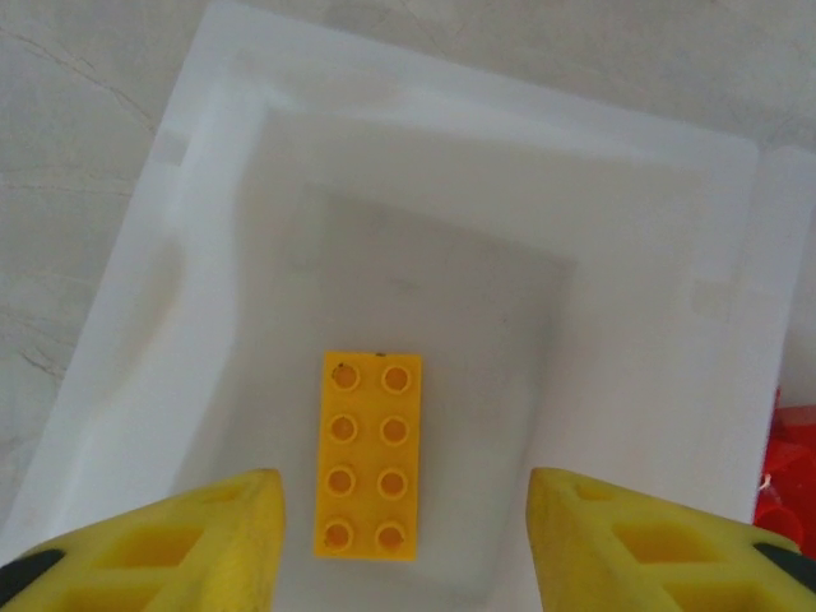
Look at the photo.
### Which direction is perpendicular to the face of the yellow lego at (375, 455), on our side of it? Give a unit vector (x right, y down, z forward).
[0.00, -0.15, -0.99]

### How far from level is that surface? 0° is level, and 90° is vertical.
0 degrees.

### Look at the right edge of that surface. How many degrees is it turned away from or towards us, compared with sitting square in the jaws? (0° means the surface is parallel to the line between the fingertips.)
Towards by 1 degree.

